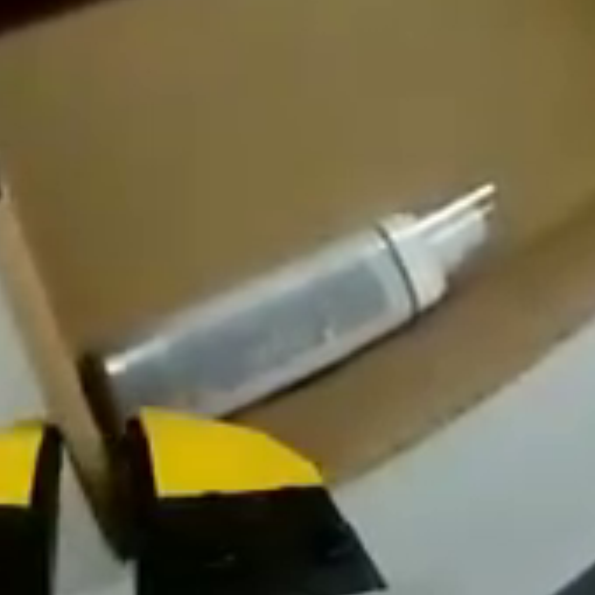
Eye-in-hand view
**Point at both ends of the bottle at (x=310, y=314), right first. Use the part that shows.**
(x=503, y=210) and (x=109, y=403)

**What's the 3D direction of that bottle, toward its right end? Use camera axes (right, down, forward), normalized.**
(0.85, -0.39, 0.36)

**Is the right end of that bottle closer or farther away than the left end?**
farther away

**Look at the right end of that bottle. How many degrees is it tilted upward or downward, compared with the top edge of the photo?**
26° up

